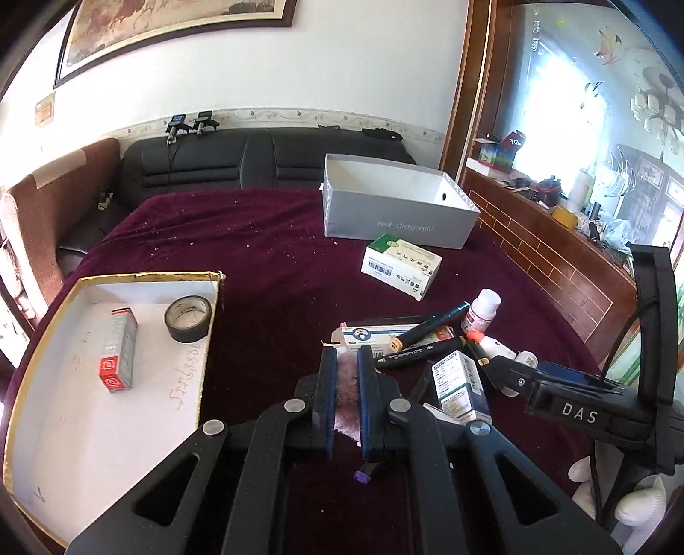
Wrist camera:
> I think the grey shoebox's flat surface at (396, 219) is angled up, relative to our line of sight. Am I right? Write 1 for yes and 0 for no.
0
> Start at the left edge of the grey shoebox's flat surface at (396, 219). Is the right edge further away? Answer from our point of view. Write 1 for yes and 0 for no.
1
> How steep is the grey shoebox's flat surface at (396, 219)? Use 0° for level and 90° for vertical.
80 degrees.
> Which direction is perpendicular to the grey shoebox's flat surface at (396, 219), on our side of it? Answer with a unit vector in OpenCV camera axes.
x=0.07, y=0.73, z=-0.68
